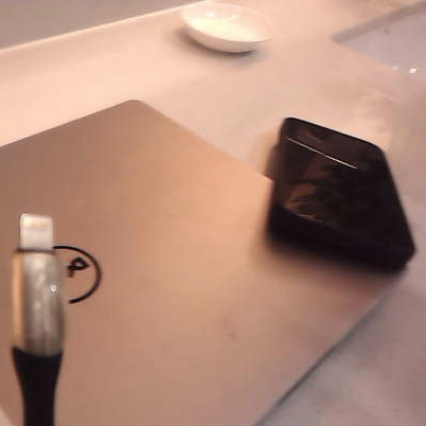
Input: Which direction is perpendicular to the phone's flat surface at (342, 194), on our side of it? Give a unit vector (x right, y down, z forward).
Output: x=0.29, y=-0.81, z=-0.51
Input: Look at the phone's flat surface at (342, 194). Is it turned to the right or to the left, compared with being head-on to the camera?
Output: right
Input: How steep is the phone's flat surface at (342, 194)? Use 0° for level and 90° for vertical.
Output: 7 degrees
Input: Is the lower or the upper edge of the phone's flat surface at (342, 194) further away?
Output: upper
